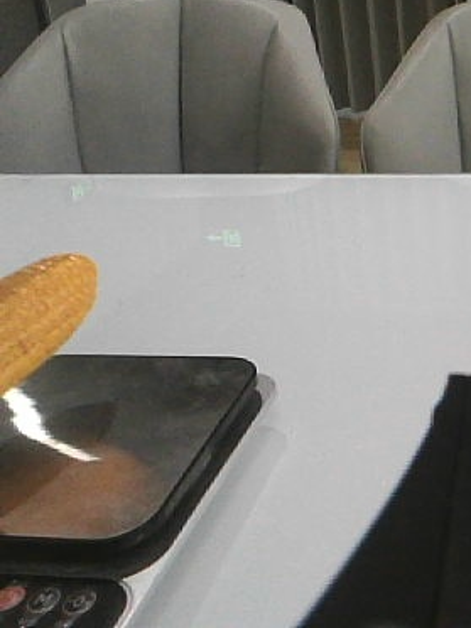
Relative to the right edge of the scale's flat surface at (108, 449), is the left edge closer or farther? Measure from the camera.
Farther
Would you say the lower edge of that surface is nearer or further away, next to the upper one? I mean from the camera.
Nearer
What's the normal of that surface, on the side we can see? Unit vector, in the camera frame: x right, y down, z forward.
x=-0.16, y=-0.88, z=-0.44
